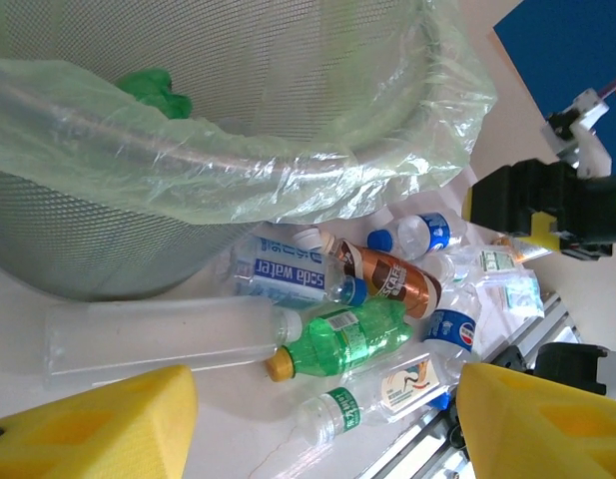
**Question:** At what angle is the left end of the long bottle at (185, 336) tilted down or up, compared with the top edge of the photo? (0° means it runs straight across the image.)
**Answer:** 5 degrees down.

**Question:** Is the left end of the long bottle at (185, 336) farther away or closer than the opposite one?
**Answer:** Closer.

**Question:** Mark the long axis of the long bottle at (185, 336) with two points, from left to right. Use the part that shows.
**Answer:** (43, 348) and (301, 325)

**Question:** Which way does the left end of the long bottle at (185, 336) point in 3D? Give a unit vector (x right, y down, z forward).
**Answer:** (-0.89, -0.02, -0.45)

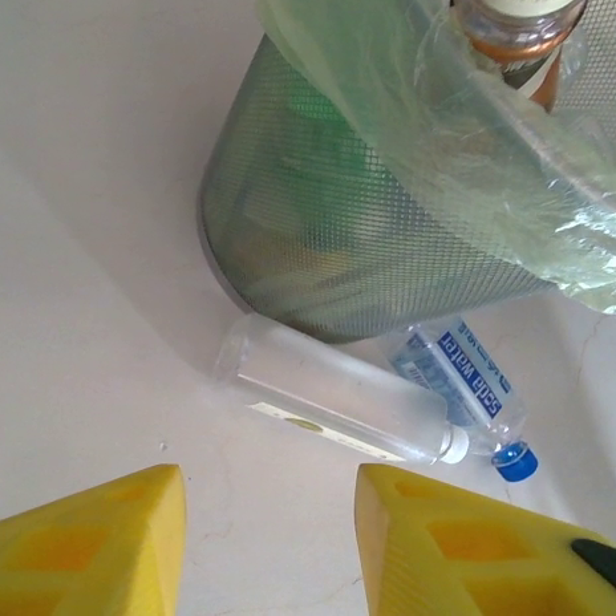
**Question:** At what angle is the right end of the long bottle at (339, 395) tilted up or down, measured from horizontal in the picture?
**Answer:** 24 degrees down.

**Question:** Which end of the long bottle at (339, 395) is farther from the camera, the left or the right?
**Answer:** Right.

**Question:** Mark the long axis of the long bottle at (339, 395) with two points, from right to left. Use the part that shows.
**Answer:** (467, 453) and (223, 343)

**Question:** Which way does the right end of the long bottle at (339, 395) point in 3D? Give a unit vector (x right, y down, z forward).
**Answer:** (0.86, 0.42, 0.28)

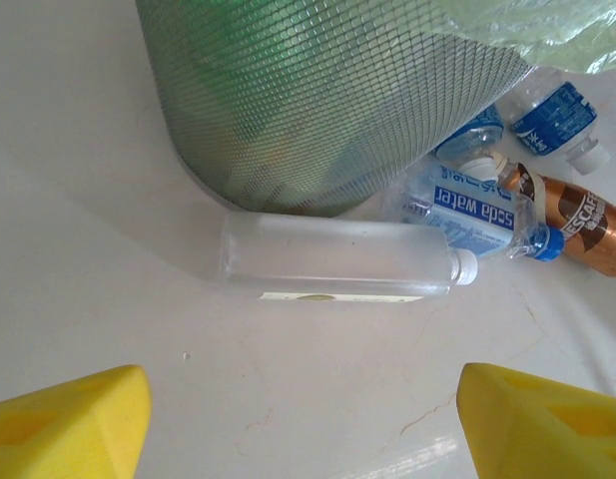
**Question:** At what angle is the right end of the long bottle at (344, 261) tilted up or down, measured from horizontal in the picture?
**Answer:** 3 degrees down.

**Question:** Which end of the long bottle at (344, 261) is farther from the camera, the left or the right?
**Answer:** Right.

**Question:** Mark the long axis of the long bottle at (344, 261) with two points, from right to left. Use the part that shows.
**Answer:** (477, 268) and (220, 254)

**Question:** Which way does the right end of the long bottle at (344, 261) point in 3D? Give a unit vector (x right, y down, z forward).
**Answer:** (0.97, 0.06, 0.22)

